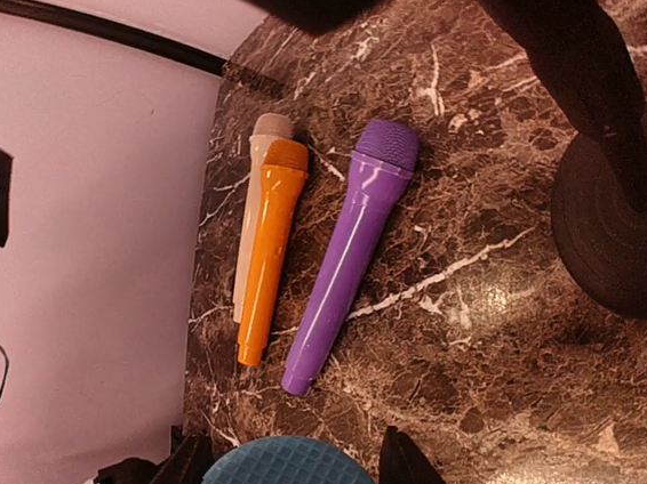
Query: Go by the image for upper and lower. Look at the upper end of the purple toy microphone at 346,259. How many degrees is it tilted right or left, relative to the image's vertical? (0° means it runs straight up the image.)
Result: right by 21 deg
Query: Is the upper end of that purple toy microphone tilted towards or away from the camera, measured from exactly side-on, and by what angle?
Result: towards the camera by 20 deg
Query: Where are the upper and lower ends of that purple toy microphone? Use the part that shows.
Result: 396,123 and 292,394
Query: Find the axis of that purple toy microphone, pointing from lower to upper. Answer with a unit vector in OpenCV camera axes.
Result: (0.33, -0.91, -0.27)
